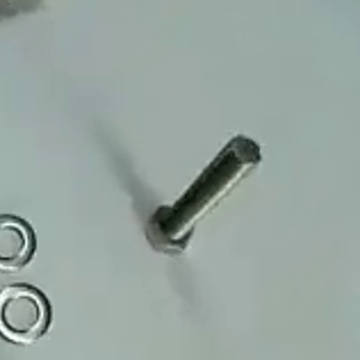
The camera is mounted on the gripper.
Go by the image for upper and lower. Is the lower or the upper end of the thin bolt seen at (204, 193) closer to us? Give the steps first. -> Ends: upper (252, 141); lower (153, 244)
Axis, lower to upper (right, down, forward): [0.38, -0.45, -0.81]
Result: The upper end.
